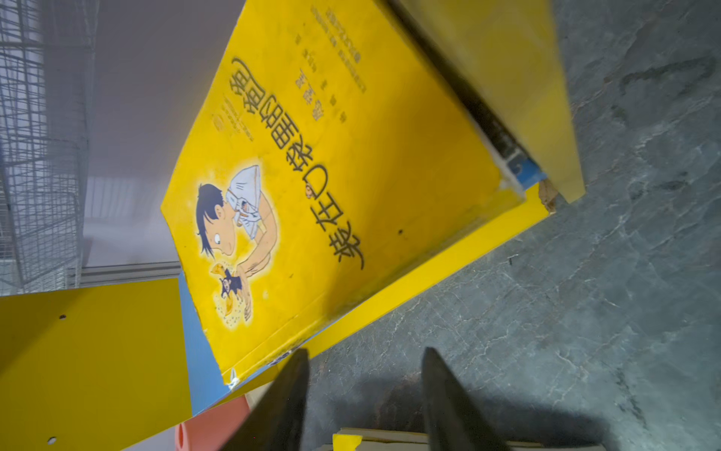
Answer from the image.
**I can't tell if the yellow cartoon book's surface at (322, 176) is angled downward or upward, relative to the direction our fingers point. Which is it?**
Up.

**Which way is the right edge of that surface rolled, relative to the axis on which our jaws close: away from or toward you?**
Toward.

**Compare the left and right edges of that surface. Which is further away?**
Left.

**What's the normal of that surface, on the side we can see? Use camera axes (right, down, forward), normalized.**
[-0.63, 0.09, -0.77]

